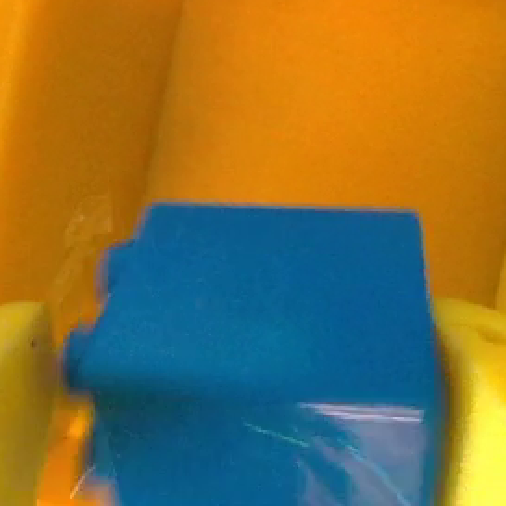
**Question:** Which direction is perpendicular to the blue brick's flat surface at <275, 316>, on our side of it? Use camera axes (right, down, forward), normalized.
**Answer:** x=-0.04, y=-0.72, z=-0.70

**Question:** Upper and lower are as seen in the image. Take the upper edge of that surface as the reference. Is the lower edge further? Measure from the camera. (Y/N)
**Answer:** N

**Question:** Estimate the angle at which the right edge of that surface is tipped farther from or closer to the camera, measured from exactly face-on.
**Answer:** 1 deg closer

